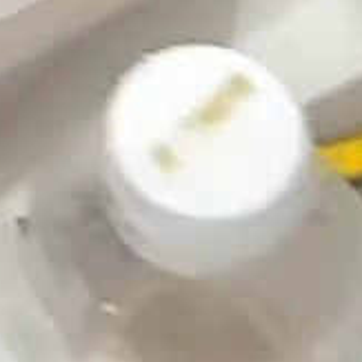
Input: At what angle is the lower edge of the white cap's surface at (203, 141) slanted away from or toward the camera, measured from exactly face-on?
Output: 20° toward
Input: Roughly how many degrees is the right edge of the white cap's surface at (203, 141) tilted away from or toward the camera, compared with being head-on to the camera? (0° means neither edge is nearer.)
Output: 6° away
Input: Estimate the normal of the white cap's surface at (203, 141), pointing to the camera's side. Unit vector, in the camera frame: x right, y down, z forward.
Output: (0.07, -0.31, -0.95)
